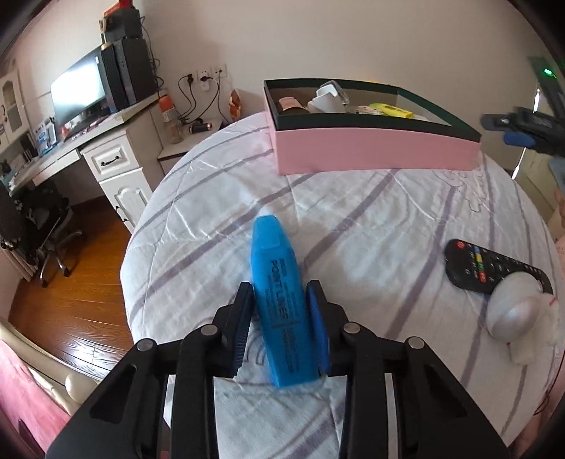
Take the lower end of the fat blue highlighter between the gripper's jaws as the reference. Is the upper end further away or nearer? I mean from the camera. further away
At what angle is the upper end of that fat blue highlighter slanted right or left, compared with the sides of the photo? 10 degrees left
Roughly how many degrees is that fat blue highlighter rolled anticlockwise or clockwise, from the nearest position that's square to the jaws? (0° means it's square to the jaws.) 12 degrees anticlockwise
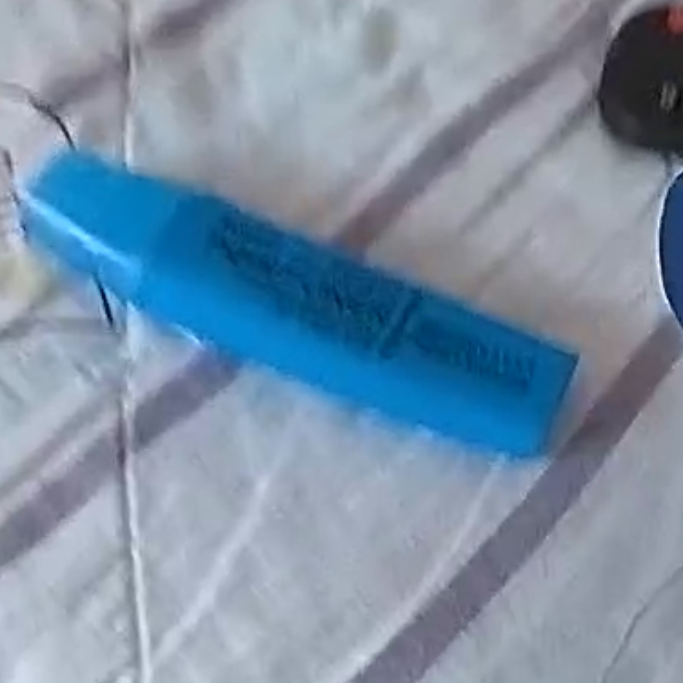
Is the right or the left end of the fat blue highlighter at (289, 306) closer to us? the right end
